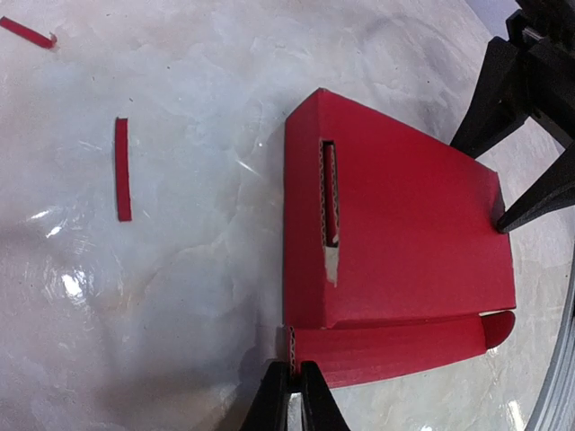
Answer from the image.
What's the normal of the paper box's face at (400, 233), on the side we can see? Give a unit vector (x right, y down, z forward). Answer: x=0.42, y=-0.25, z=-0.87
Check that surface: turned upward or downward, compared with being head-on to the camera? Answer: Upward
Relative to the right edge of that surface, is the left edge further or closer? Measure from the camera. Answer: Closer
